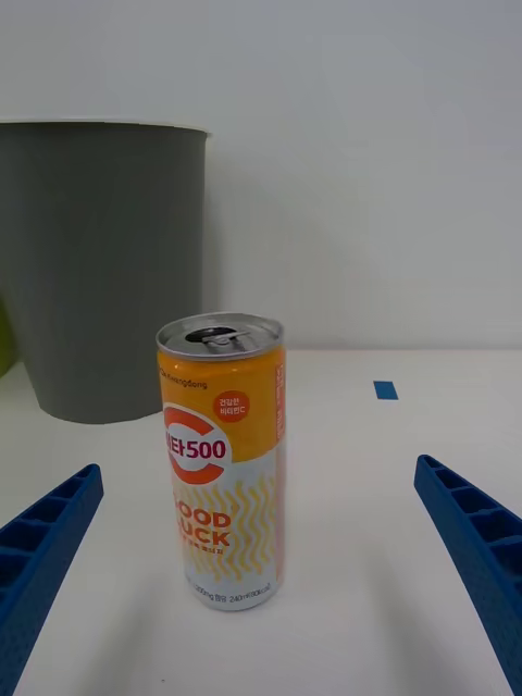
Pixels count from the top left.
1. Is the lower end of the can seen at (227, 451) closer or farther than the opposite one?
farther
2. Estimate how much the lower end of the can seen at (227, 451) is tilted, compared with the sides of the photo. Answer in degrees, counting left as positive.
-3
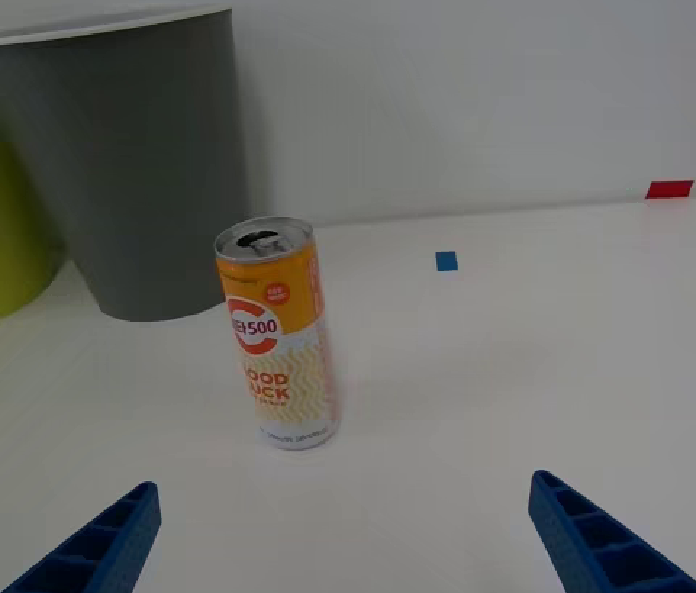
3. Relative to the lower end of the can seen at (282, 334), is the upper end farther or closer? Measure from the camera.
closer
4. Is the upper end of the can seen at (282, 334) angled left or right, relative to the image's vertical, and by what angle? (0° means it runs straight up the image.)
left by 10°
